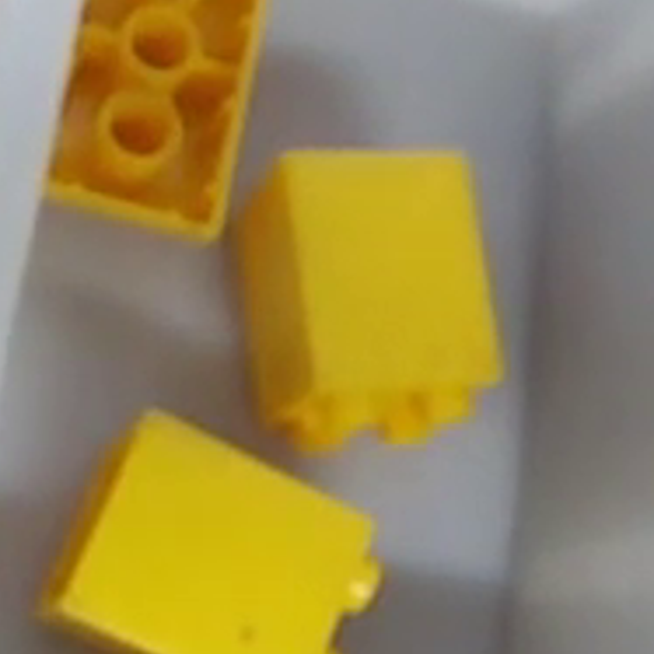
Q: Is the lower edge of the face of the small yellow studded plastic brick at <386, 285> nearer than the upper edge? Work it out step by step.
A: Normal (right, down, forward): [0.31, -0.25, -0.92]
Result: yes
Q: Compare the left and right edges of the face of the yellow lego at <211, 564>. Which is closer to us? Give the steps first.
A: Normal (right, down, forward): [0.31, -0.24, -0.92]
Result: left
